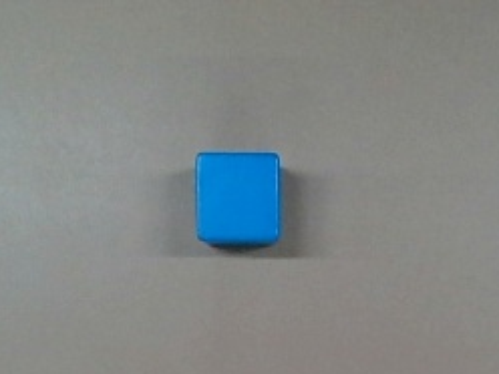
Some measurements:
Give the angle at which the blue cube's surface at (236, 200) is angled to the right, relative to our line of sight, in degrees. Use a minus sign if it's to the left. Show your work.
Normal (right, down, forward): [-0.04, -0.09, -1.00]
Result: -4
